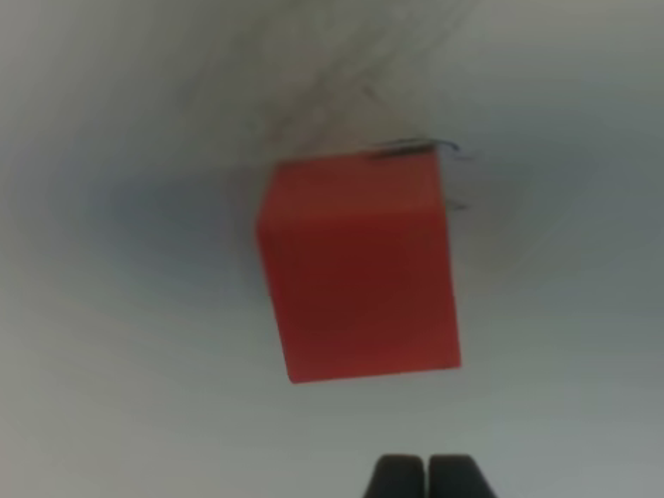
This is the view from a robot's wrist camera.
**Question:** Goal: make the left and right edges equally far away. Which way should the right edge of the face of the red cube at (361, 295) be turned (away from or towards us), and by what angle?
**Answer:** turn it away from us by 2°

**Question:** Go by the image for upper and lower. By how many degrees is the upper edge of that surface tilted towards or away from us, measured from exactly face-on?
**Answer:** towards us by 29°

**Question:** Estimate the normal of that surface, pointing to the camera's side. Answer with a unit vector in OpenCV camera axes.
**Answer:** x=-0.07, y=0.43, z=-0.90

